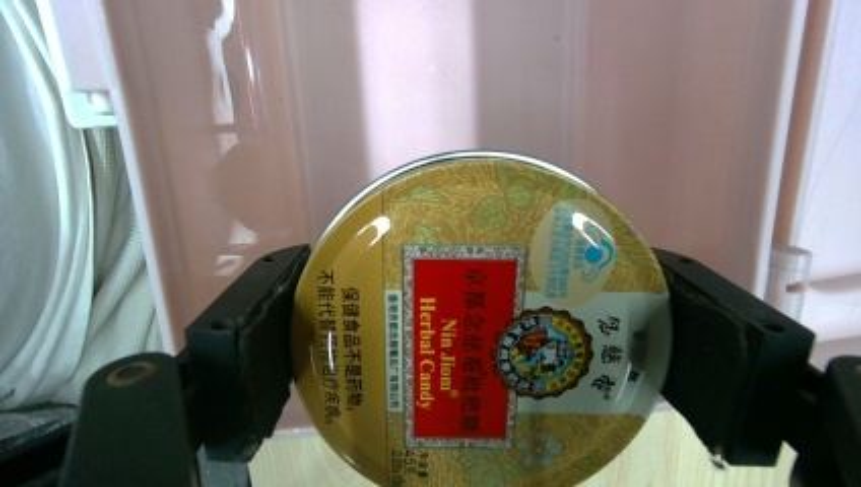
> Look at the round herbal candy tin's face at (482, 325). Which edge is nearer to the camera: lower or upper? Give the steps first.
Normal (right, down, forward): [0.01, 0.19, -0.98]
Result: upper
